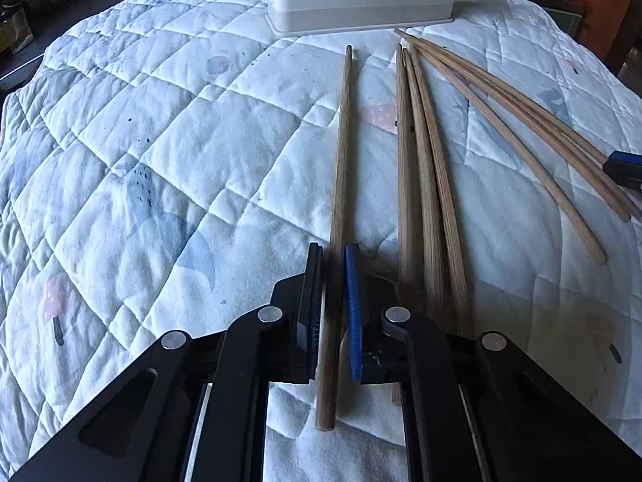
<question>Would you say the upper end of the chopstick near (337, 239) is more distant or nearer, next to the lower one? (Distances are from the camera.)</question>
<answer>More distant.</answer>
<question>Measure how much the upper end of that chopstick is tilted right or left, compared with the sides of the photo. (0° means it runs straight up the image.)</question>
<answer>4 deg right.</answer>
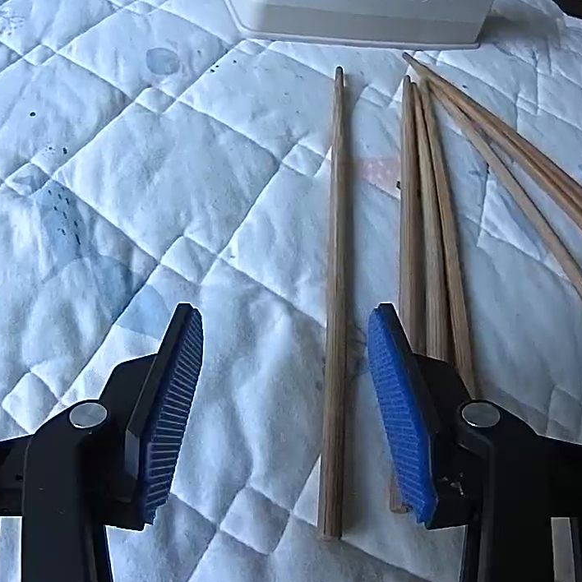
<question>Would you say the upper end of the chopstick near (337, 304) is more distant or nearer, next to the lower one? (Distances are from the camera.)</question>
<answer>More distant.</answer>
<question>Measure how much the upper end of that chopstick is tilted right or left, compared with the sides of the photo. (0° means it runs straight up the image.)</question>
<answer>2 deg right.</answer>
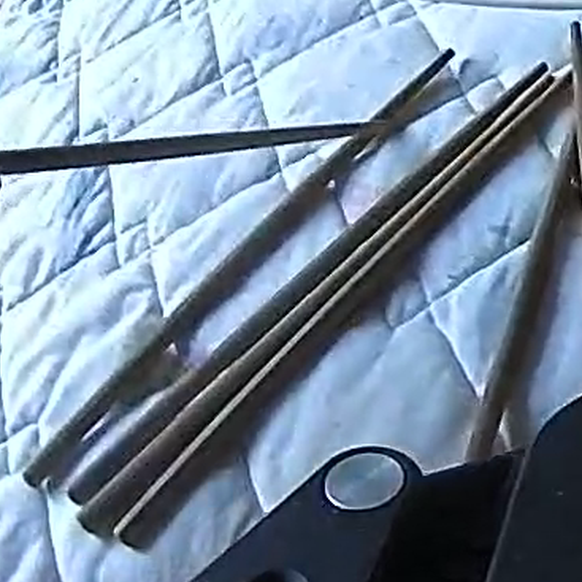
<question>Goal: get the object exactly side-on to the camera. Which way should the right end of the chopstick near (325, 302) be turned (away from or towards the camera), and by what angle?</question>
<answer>Turn it 11 deg towards the camera.</answer>
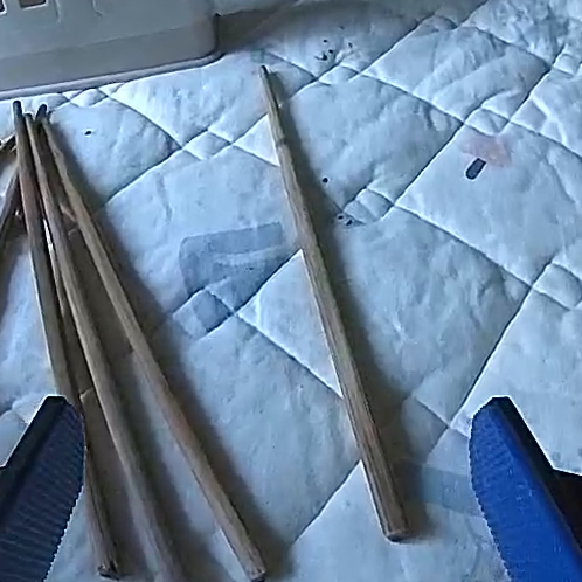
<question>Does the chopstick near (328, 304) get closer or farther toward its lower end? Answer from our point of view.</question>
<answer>Closer.</answer>
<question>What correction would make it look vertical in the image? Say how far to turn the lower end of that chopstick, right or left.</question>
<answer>Turn it 16 deg left.</answer>
